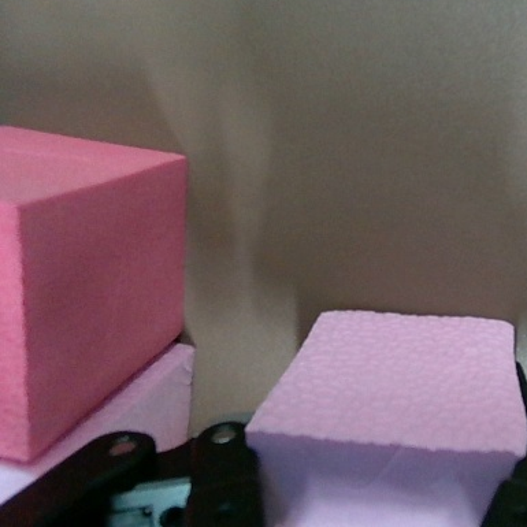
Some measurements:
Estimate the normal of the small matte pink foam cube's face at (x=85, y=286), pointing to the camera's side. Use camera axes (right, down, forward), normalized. [0.92, 0.15, -0.36]
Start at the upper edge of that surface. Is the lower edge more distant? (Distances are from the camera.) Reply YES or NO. YES
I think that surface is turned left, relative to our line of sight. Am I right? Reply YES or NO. NO
